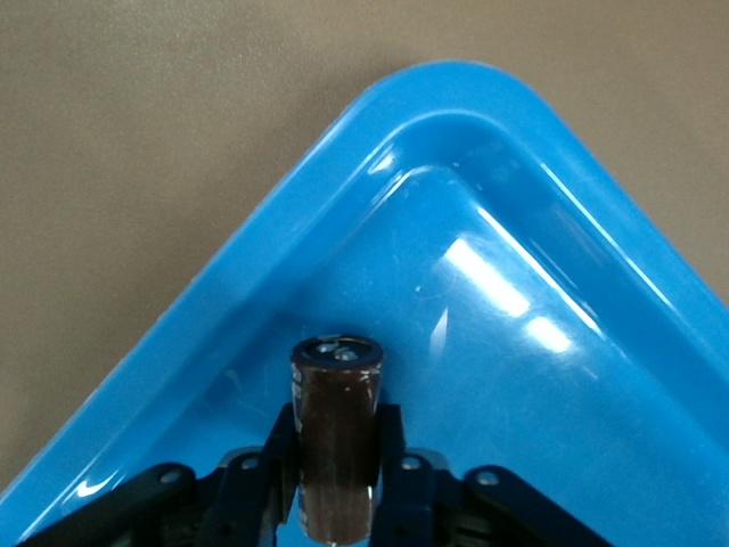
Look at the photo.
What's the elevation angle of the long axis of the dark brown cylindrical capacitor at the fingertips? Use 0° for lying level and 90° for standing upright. 2 deg
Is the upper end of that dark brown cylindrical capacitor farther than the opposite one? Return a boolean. False
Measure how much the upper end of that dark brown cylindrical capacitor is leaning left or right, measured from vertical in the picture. 2 deg left
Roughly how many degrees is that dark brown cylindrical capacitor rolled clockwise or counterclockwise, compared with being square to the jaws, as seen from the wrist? 0 deg
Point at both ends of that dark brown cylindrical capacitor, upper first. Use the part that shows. 333,335 and 341,544
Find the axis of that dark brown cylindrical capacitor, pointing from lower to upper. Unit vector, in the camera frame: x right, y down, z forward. [-0.02, -0.98, -0.21]
